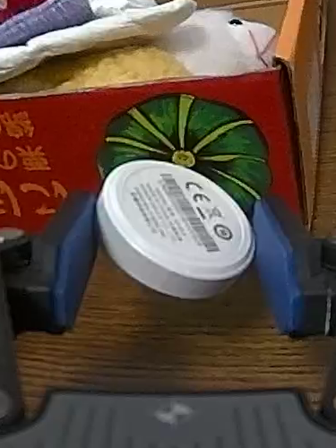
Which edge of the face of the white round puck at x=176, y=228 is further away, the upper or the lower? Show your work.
Normal (right, down, forward): x=0.28, y=-0.73, z=-0.62
Result: The upper edge
